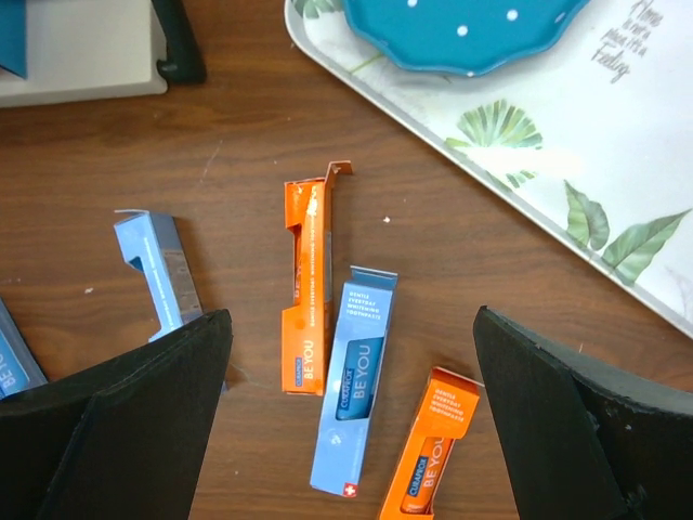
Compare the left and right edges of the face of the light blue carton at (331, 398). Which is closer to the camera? right
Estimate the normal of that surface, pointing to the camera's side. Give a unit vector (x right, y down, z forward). x=-0.16, y=0.00, z=-0.99
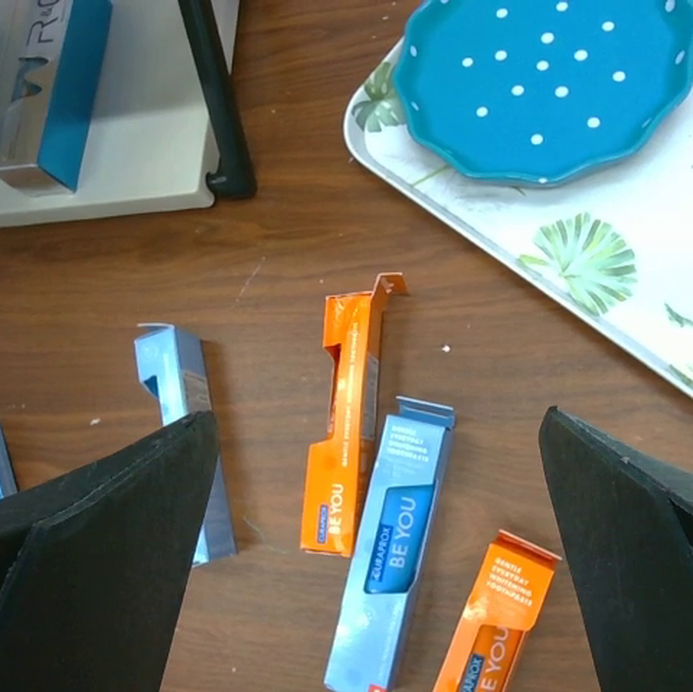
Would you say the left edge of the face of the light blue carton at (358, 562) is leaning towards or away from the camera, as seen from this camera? away
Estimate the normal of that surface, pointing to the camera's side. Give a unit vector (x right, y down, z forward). x=-0.30, y=-0.23, z=-0.92
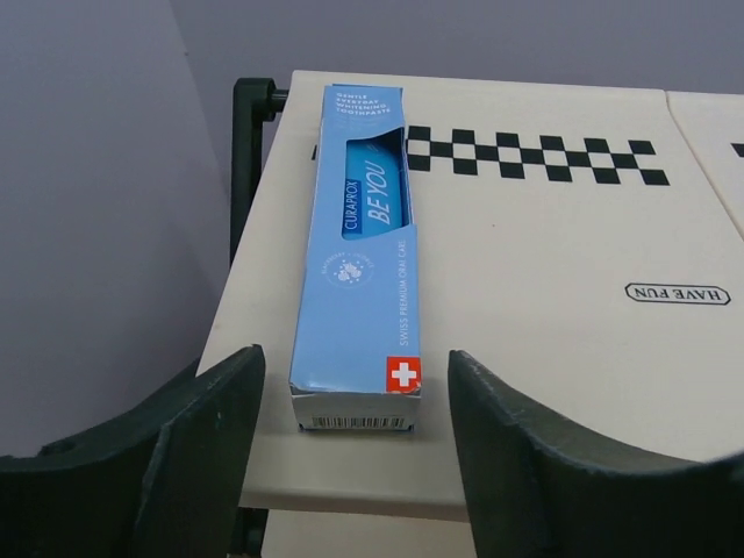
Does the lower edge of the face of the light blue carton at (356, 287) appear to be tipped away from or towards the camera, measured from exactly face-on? towards
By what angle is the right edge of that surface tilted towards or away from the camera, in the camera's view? towards by 4 deg
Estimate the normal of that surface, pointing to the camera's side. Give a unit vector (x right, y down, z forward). x=-0.02, y=-0.63, z=-0.77
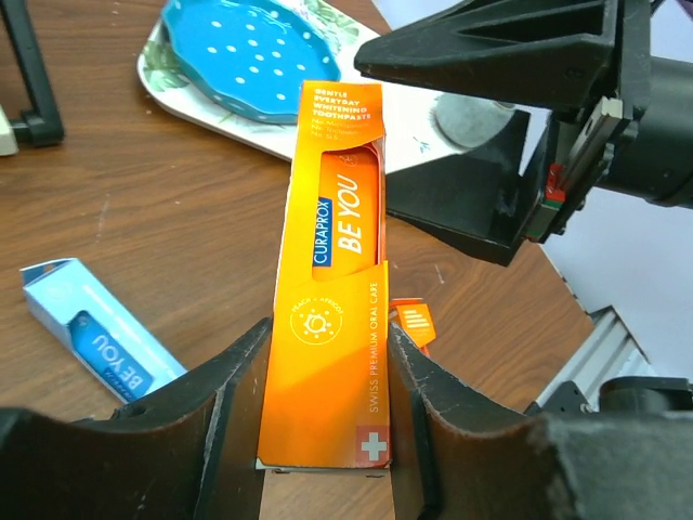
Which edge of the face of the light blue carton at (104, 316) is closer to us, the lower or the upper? lower
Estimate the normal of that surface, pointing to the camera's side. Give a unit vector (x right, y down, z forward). x=0.47, y=-0.43, z=-0.77
